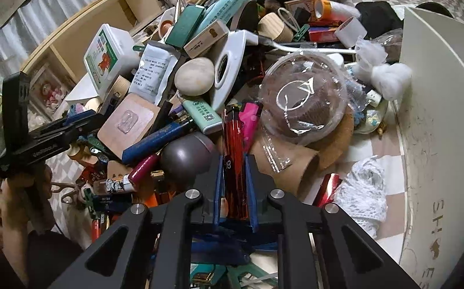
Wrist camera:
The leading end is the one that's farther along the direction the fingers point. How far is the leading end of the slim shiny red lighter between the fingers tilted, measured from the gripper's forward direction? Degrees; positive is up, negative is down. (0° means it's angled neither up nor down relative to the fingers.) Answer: 46
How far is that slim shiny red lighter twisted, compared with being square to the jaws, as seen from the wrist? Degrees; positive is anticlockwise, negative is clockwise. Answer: 5
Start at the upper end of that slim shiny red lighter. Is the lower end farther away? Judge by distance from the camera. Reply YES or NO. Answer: NO
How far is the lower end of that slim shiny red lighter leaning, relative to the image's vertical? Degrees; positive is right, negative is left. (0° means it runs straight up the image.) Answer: 4
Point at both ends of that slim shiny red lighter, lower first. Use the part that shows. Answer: (237, 220) and (230, 106)
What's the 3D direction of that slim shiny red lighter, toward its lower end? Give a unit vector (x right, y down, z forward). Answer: x=0.06, y=0.94, z=-0.34
